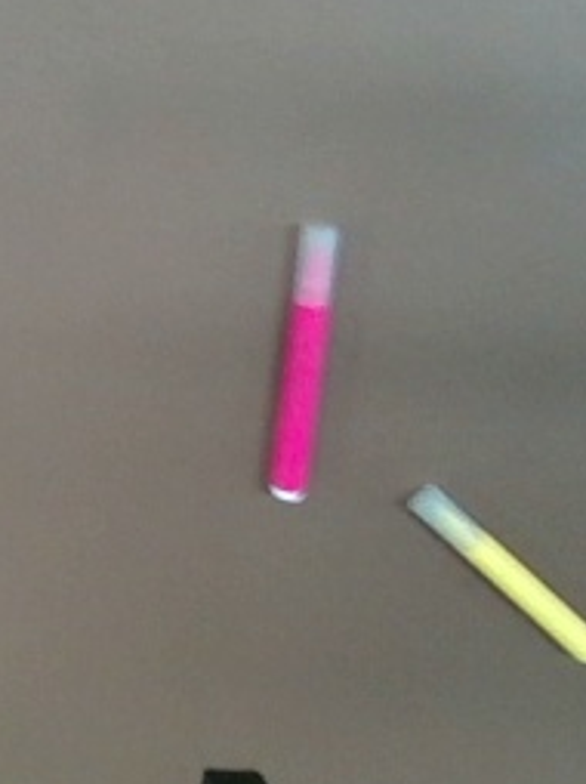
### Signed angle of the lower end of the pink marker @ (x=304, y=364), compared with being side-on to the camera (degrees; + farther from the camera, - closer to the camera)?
16

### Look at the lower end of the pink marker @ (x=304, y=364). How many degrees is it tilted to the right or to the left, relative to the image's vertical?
7° left

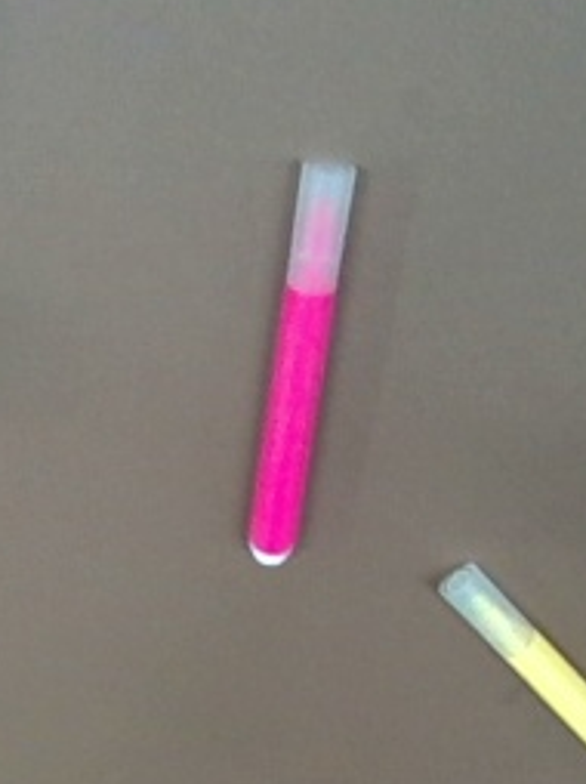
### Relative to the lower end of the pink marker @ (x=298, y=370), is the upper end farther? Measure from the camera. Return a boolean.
False

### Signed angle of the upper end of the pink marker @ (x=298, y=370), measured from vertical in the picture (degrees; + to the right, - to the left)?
9

